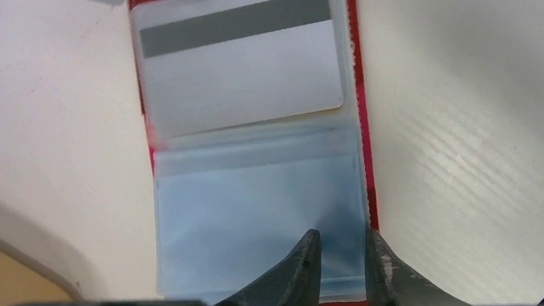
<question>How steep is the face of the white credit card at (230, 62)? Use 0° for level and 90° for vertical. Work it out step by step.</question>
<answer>Normal (right, down, forward): [-0.39, -0.06, -0.92]
Up: [-0.34, -0.03, -0.94]
Result: 4 degrees</answer>
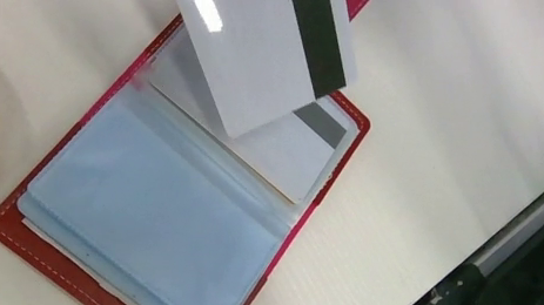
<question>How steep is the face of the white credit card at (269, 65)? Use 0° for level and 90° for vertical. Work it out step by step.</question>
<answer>Normal (right, down, forward): [0.25, 0.30, -0.92]
Up: [0.43, -0.34, -0.84]
Result: 39 degrees</answer>
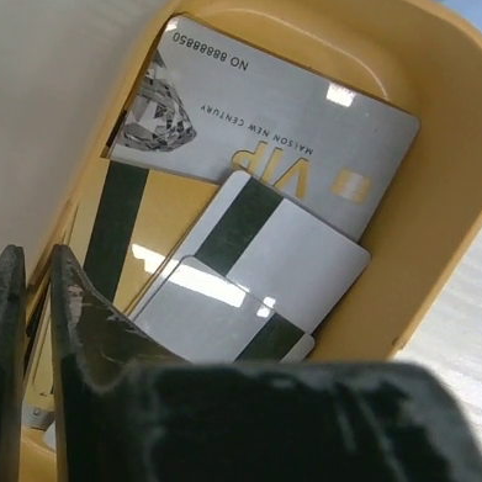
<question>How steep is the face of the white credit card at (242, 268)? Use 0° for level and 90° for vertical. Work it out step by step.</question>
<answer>Normal (right, down, forward): [0.32, 0.27, -0.91]
Up: [0.30, 0.29, -0.91]
Result: 2 degrees</answer>
